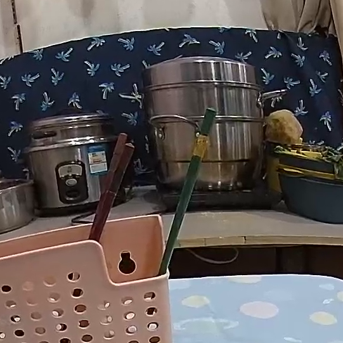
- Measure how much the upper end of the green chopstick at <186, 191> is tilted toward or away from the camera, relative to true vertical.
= 3 deg toward
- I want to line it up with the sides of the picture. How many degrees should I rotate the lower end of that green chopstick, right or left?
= turn it 17 deg right
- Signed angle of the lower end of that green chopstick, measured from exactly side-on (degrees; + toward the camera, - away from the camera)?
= -12
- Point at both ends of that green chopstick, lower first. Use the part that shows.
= <161, 275> and <211, 108>
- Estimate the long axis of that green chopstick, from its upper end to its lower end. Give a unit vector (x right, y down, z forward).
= [-0.26, 0.95, 0.16]
